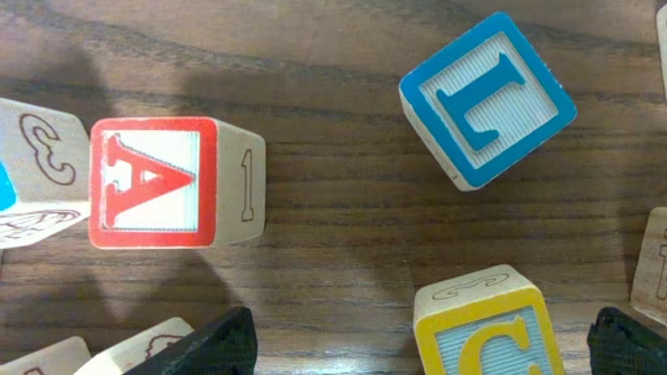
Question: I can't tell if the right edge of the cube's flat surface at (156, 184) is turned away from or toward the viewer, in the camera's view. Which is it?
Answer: toward the viewer

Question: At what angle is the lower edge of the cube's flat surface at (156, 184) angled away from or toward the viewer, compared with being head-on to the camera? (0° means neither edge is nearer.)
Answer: toward the viewer by 2°

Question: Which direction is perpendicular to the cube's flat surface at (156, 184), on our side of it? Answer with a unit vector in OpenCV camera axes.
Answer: [-0.20, -0.02, -0.98]

